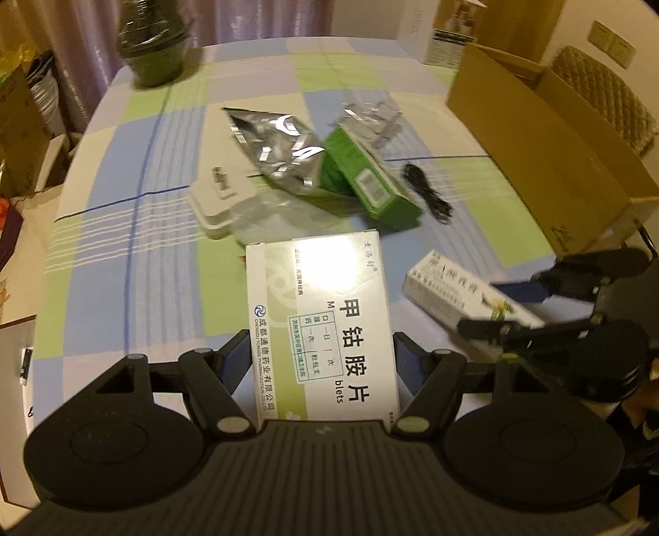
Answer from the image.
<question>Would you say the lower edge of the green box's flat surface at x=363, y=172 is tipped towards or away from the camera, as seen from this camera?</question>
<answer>towards</answer>
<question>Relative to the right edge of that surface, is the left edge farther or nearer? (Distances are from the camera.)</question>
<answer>farther</answer>
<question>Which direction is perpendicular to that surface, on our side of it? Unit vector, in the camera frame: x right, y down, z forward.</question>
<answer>x=-0.61, y=-0.12, z=-0.78</answer>
